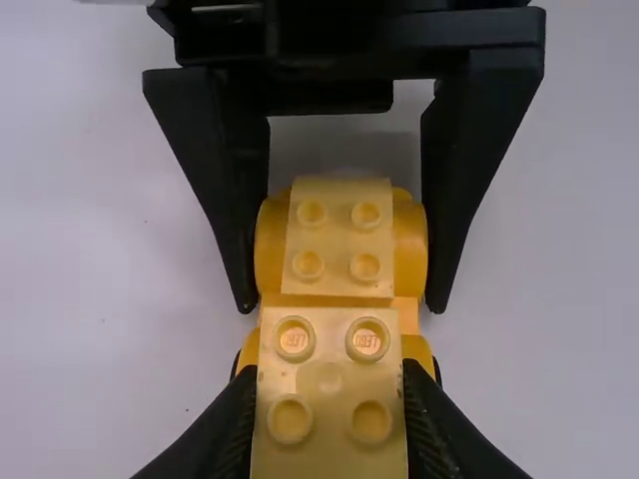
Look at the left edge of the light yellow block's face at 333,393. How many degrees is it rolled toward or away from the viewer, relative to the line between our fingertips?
3° away from the viewer.
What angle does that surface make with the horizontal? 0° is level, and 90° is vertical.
3°.
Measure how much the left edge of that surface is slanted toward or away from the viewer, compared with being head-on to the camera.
2° away from the viewer.
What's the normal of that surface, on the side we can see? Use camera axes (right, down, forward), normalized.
(-0.07, -0.38, -0.92)
